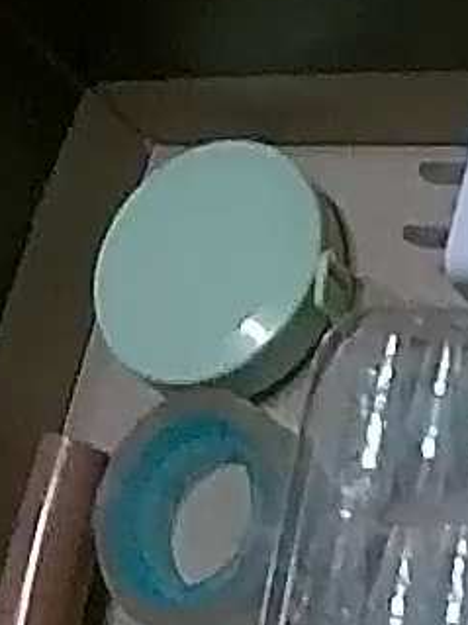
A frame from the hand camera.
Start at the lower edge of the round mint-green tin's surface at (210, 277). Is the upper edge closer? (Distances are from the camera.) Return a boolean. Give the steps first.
Normal (right, down, forward): x=-0.49, y=-0.39, z=-0.78
Result: false
